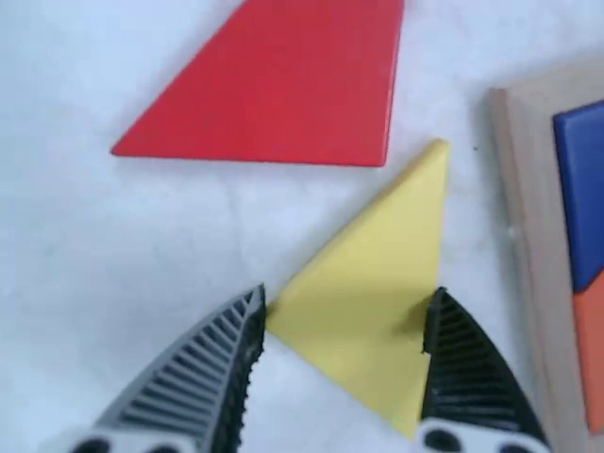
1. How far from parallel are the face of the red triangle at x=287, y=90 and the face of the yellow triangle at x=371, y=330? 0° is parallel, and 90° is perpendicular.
5 degrees
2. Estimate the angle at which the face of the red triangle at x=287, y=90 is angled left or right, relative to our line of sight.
5 degrees left
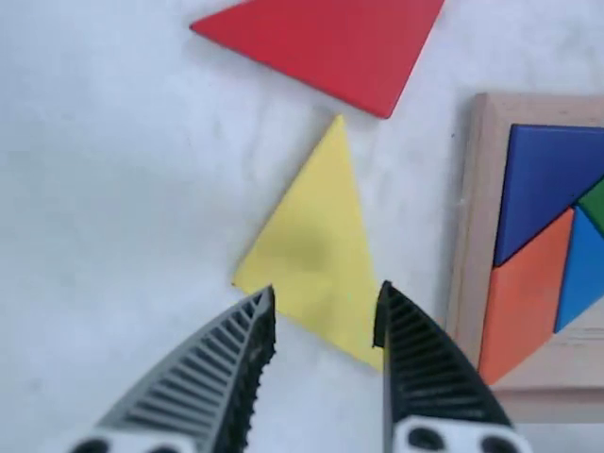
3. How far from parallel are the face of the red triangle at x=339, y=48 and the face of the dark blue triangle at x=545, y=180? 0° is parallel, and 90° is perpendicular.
1 degree
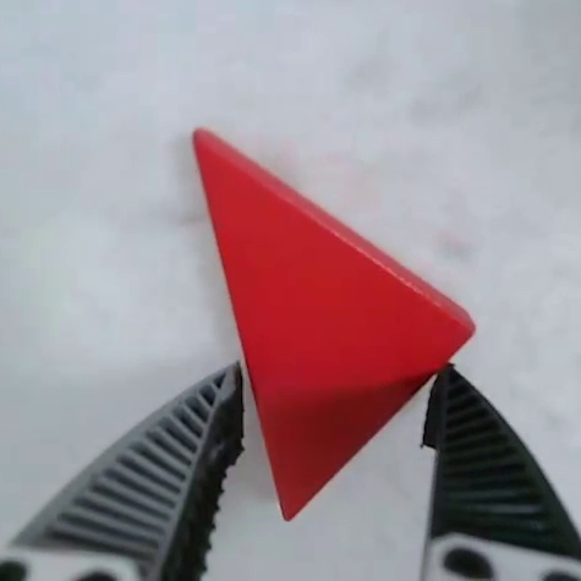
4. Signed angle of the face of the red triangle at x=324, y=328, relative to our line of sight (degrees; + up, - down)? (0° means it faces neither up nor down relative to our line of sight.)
-26
